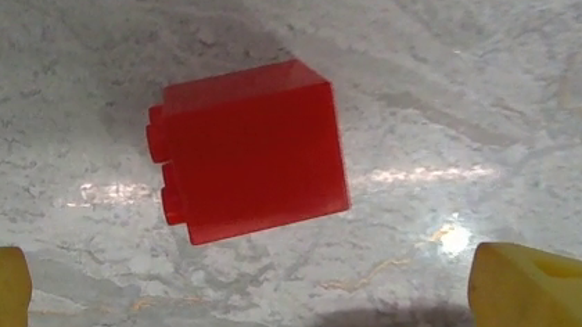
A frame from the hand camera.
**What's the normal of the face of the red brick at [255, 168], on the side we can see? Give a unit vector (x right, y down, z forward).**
(0.21, 0.34, -0.92)

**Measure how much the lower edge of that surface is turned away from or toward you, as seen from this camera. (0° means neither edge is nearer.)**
away from me by 21 degrees

